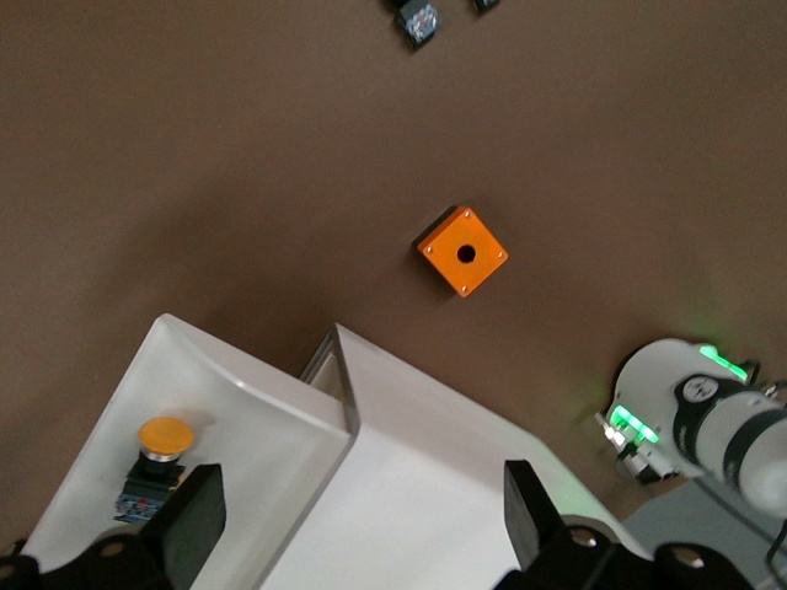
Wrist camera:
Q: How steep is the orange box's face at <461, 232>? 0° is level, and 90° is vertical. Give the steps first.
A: Normal (right, down, forward): [0.14, 0.23, -0.96]
Up: [0.15, 0.26, -0.95]
Result: 2 degrees
